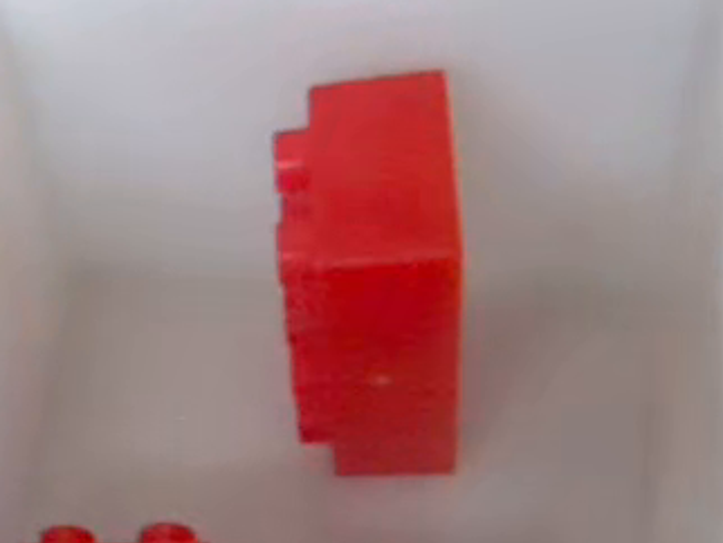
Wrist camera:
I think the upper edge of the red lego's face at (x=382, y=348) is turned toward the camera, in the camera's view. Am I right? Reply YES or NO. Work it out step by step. Normal (right, down, forward): [-0.01, 0.83, -0.55]
Result: YES
